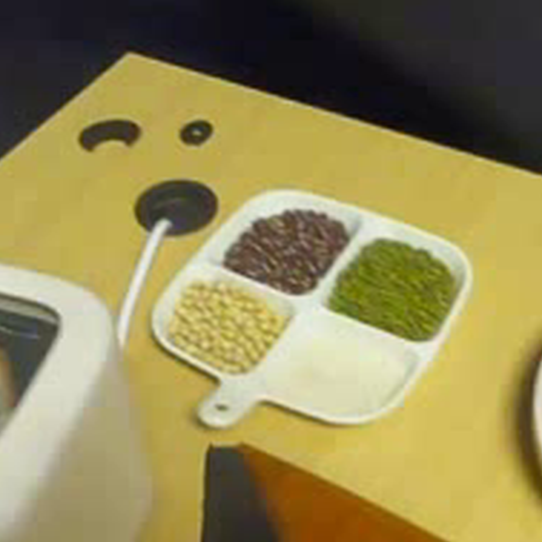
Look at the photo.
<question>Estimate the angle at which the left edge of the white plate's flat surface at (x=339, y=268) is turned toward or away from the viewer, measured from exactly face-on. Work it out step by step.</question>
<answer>Normal (right, down, forward): x=-0.05, y=-0.64, z=-0.77
Result: 0°.</answer>
